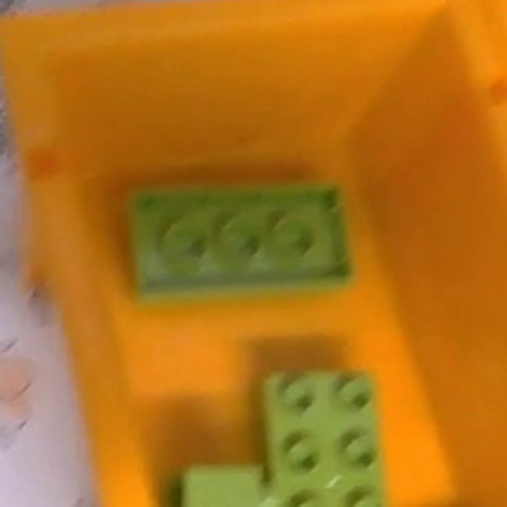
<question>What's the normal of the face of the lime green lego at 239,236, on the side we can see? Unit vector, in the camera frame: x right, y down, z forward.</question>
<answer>(0.27, -0.31, -0.91)</answer>
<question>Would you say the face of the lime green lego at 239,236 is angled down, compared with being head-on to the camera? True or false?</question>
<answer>false</answer>
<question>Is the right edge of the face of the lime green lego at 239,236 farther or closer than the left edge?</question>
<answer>farther</answer>
